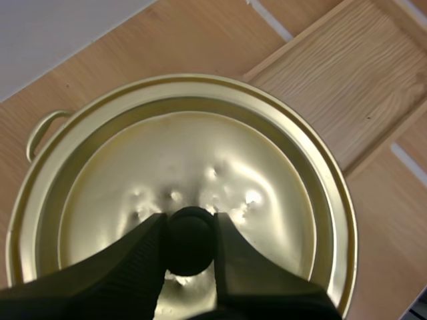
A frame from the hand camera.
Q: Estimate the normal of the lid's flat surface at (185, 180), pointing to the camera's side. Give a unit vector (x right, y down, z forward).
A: (0.03, -0.09, -1.00)
